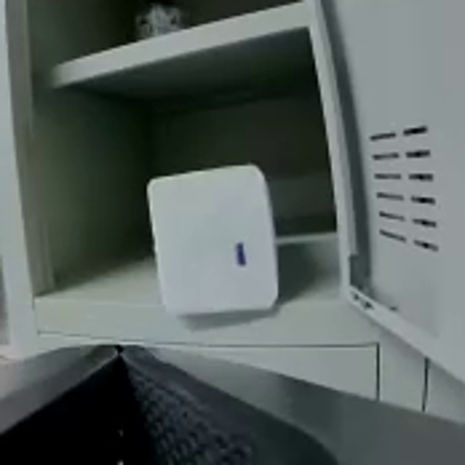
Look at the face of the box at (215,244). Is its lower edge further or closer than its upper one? Further.
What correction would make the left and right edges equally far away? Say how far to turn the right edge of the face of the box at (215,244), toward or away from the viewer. Turn it 7 degrees away from the viewer.
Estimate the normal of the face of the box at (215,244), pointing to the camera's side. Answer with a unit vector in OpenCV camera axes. (-0.08, 0.20, -0.98)
